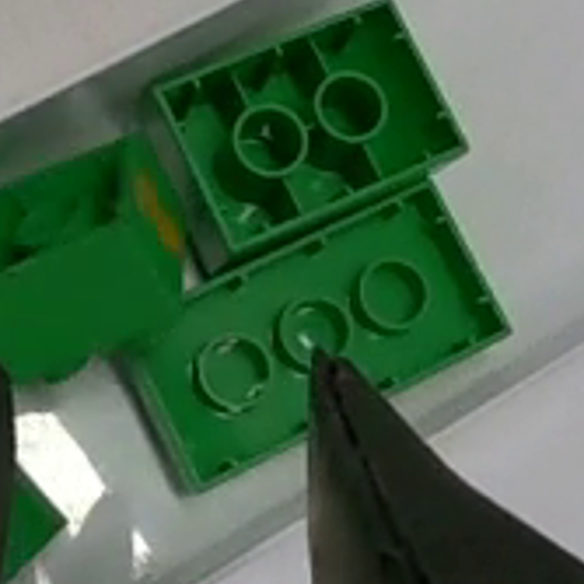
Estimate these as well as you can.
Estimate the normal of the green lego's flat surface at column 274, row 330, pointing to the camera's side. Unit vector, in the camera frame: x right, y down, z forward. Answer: (0.22, -0.14, -0.97)
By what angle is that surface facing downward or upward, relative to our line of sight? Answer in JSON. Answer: {"direction": "up", "degrees": 7}
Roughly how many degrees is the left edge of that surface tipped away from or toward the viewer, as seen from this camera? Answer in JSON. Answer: {"direction": "toward", "degrees": 12}
